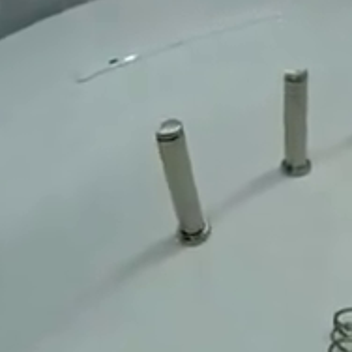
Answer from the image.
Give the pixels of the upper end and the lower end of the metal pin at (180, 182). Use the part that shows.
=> (166, 120) and (197, 244)
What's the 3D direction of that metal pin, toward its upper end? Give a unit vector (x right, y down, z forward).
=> (-0.22, -0.79, -0.57)
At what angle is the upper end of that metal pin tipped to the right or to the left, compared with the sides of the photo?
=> Left by 14°.
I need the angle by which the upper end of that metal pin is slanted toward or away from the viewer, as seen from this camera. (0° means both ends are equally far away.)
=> Toward by 37°.
